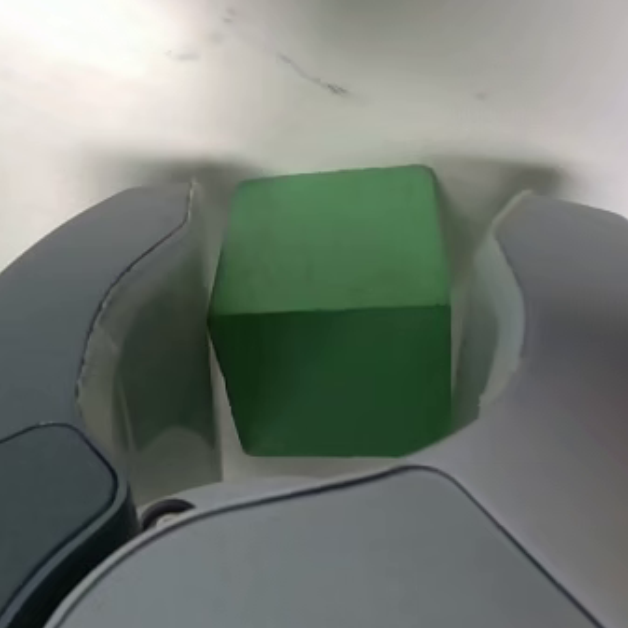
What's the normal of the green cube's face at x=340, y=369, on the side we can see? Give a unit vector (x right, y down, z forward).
x=-0.06, y=0.55, z=-0.83

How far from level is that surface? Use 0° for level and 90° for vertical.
11 degrees

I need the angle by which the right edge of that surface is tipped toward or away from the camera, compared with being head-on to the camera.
2 degrees toward

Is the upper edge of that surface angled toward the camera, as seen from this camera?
yes

